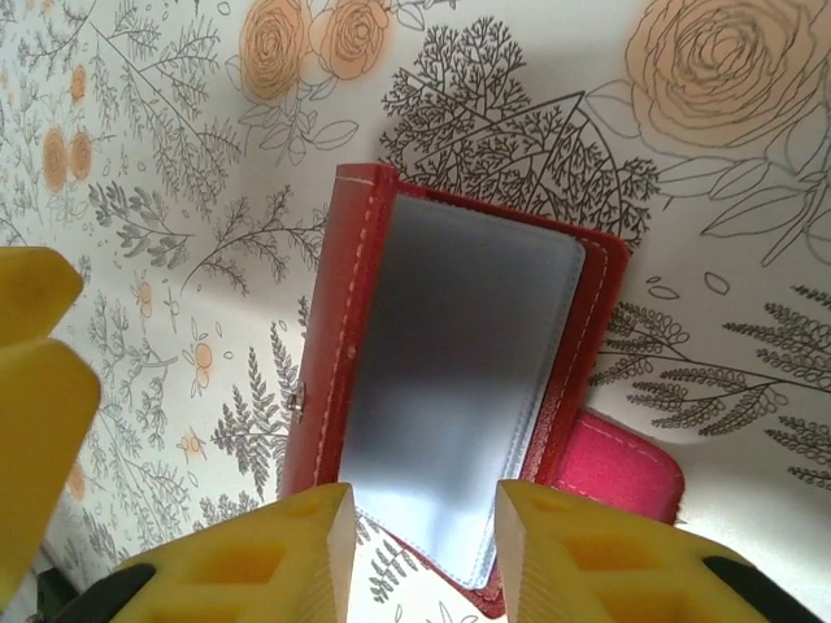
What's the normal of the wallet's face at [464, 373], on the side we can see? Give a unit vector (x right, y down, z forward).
x=-0.34, y=0.18, z=-0.92
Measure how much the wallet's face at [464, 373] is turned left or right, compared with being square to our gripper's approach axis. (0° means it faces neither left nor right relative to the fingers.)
20° left.
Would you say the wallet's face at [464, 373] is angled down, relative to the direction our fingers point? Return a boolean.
False
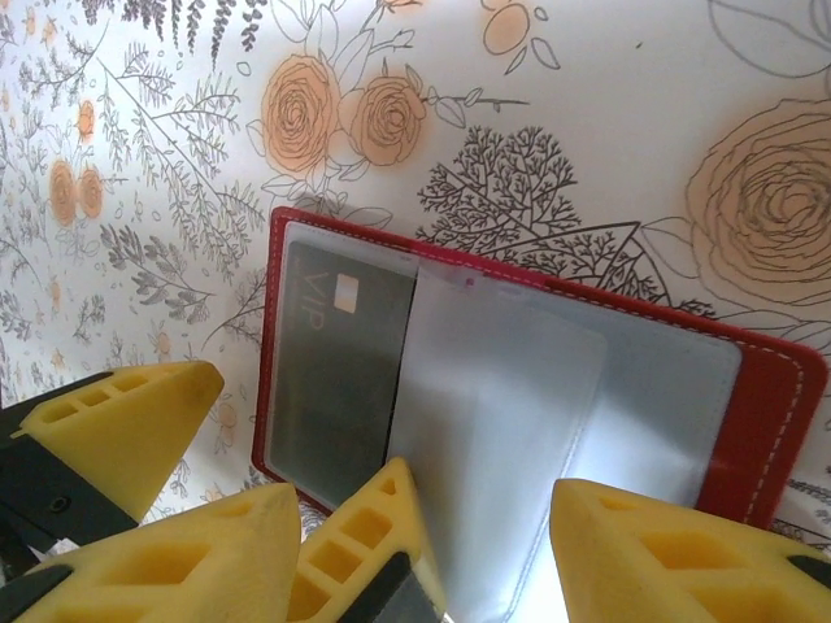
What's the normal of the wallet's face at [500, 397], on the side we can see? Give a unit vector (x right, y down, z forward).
x=-0.58, y=0.12, z=-0.81
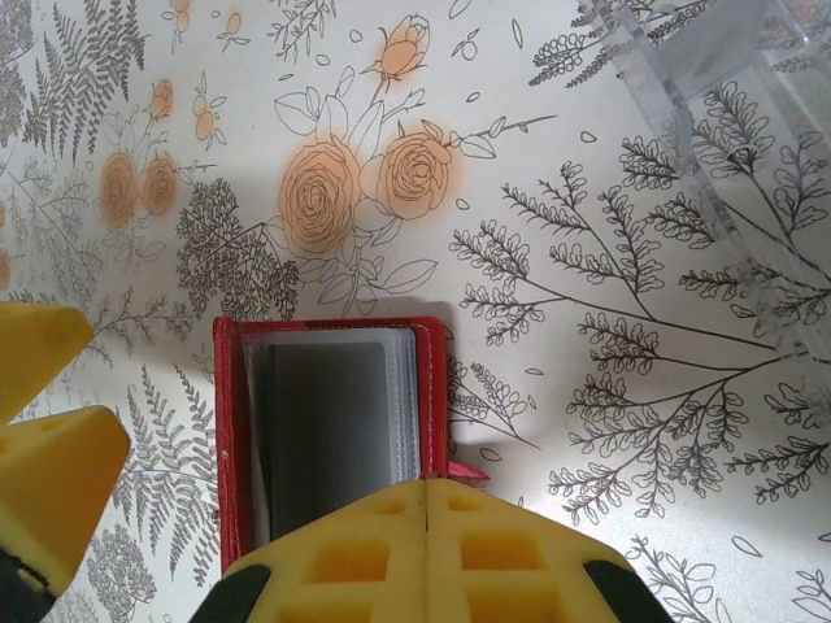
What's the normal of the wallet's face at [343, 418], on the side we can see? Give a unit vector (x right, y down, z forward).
x=-0.42, y=0.03, z=-0.91
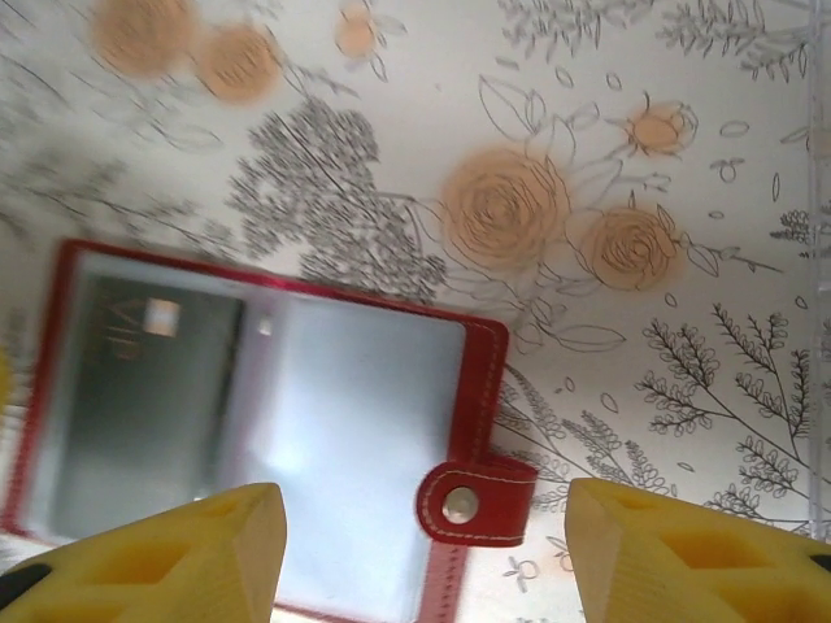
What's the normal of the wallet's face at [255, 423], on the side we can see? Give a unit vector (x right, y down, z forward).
x=-0.12, y=-0.04, z=-0.99
